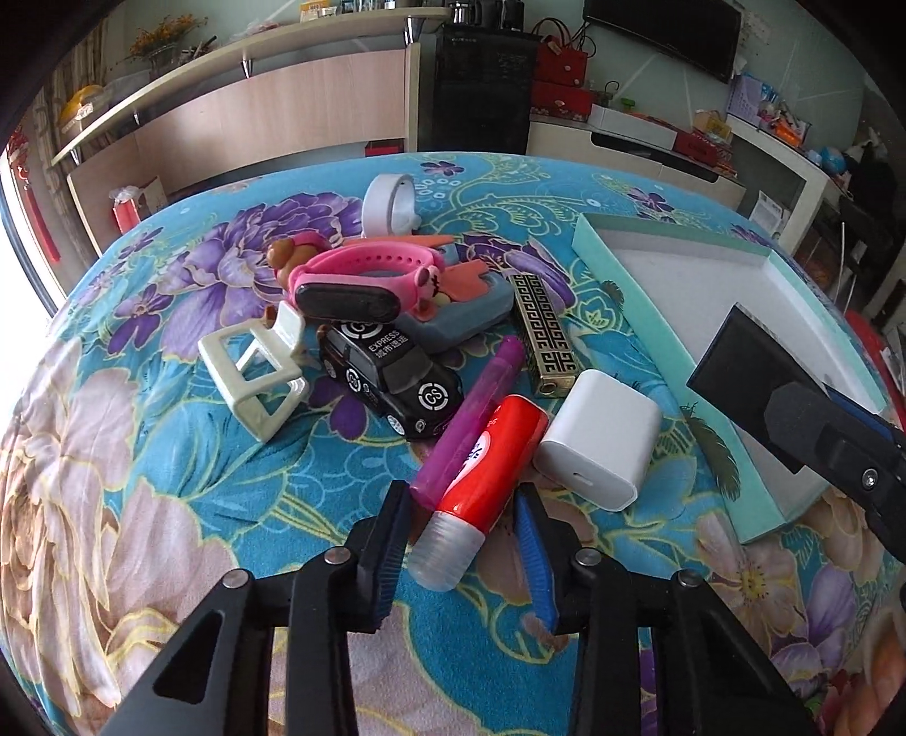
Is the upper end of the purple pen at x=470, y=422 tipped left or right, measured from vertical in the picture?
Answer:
right
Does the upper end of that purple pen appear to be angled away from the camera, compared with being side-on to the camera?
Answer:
yes
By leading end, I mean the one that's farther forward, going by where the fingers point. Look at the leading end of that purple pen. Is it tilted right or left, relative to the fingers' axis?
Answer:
right
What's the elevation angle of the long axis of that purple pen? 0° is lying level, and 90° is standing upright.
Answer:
4 deg
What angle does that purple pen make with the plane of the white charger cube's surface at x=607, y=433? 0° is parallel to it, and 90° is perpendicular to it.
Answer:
7 deg
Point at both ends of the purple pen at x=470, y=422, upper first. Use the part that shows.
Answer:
x=520, y=340 and x=418, y=504
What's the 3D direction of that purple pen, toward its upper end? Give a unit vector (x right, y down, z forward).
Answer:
[0.47, -0.62, 0.62]
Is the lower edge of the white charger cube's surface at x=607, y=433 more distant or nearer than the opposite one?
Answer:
nearer
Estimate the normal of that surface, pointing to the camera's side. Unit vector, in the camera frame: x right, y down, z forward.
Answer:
[0.00, -0.61, -0.79]
